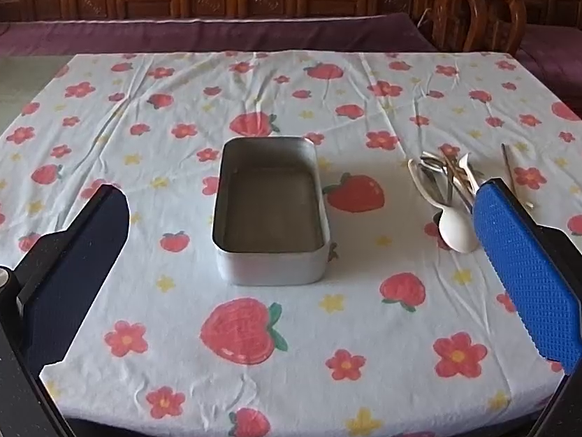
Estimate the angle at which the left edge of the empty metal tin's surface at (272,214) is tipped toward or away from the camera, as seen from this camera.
away by 1°
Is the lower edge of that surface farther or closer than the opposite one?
closer
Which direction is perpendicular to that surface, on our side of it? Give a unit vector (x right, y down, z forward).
(0.01, -0.70, -0.72)
